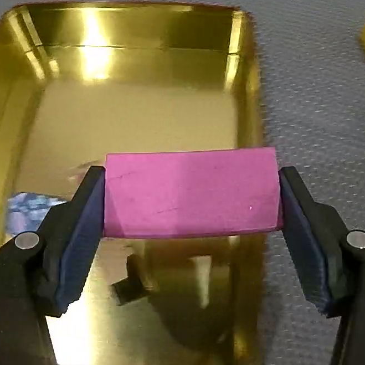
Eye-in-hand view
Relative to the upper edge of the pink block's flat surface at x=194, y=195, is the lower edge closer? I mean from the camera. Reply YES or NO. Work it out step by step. Normal (right, down, forward): [-0.02, -0.18, -0.98]
Result: YES
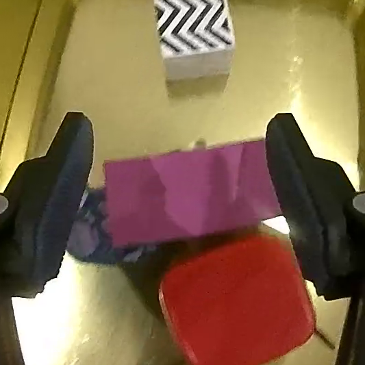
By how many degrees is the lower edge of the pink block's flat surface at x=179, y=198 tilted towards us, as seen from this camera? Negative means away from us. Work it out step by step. Normal (right, down, forward): [-0.05, -0.15, -0.99]
Result: 7
